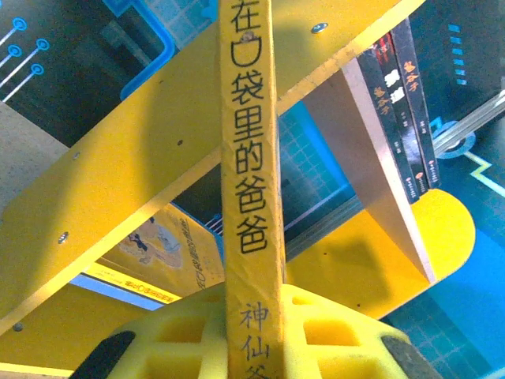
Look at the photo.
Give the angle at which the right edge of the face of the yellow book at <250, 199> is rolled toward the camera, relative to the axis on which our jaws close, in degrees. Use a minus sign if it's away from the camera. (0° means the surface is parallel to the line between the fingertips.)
1
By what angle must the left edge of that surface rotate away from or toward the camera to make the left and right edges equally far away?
Turn it toward the camera by 3°.
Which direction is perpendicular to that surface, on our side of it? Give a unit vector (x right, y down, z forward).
x=-0.04, y=-0.02, z=-1.00
